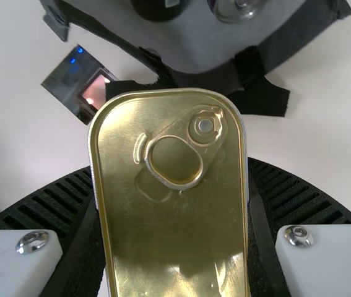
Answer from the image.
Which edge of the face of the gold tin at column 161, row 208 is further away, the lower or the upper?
The lower edge.
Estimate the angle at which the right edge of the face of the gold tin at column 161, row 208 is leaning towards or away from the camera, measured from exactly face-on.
7° towards the camera.
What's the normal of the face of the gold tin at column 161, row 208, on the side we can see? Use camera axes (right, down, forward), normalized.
(-0.06, 0.08, -1.00)
